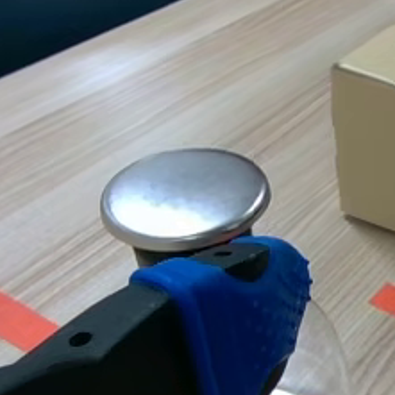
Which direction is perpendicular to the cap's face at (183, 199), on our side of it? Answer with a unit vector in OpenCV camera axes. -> (-0.14, -0.78, -0.61)
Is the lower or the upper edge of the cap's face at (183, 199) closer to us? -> lower
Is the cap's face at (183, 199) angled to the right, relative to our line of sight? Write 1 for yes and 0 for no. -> 0
